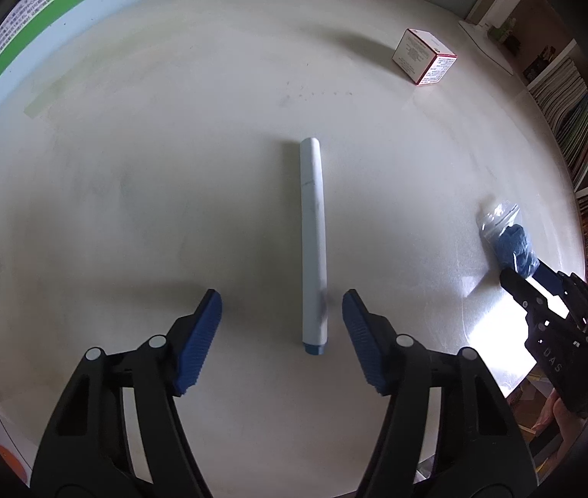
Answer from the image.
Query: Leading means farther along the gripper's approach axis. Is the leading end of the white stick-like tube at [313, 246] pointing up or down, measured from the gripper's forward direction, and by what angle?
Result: up by 64°
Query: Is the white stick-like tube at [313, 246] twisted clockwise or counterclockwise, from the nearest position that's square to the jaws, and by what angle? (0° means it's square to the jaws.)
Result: 0°
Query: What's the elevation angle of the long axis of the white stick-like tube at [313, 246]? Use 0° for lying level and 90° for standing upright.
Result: 1°
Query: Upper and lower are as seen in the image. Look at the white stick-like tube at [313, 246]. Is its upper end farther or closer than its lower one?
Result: farther
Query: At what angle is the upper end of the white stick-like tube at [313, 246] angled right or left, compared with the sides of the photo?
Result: left by 1°
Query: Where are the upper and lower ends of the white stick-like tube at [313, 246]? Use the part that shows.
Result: [309, 137] and [313, 354]
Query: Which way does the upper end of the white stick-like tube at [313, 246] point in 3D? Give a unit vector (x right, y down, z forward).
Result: (0.00, -0.99, 0.14)
